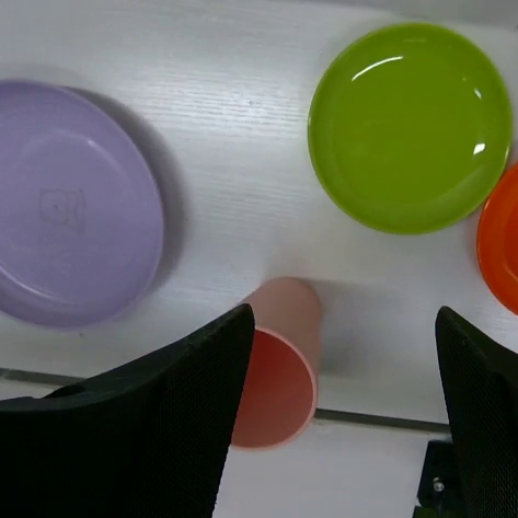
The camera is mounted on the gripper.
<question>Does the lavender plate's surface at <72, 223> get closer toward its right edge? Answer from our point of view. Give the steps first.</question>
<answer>Normal (right, down, forward): x=-0.25, y=0.27, z=-0.93
Result: yes</answer>
